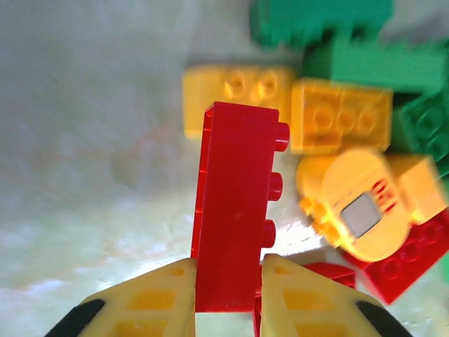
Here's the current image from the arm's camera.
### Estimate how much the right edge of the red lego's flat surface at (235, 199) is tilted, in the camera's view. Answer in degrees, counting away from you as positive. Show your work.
Normal (right, down, forward): (0.06, 0.08, -1.00)
Result: 6

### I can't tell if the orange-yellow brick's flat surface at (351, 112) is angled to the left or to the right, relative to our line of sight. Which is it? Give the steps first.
Normal (right, down, forward): (0.39, 0.16, -0.91)
Result: right

